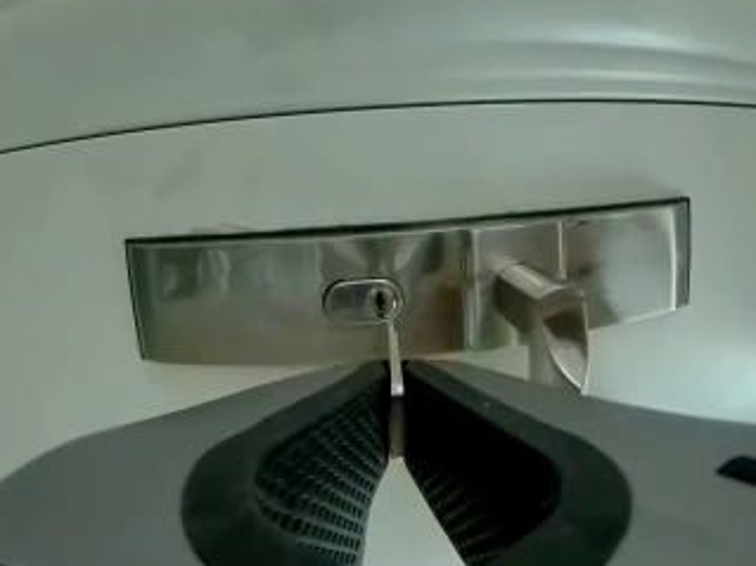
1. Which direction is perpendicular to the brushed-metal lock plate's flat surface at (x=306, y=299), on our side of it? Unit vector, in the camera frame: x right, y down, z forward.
[0.01, 0.30, -0.95]
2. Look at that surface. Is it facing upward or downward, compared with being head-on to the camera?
downward
